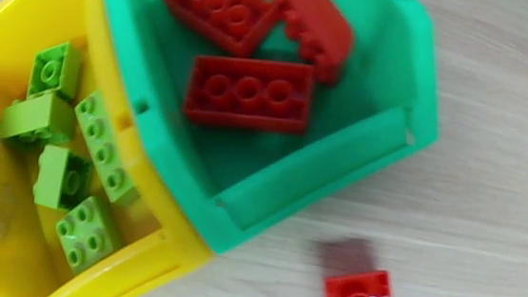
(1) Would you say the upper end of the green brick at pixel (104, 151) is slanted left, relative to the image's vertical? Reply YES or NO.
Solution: YES
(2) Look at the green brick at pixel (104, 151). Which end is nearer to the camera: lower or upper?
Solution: Lower
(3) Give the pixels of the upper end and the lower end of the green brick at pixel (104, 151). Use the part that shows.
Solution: (87, 96) and (125, 206)
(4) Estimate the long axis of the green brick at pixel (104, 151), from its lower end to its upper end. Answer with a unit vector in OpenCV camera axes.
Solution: (-0.48, -0.84, 0.26)
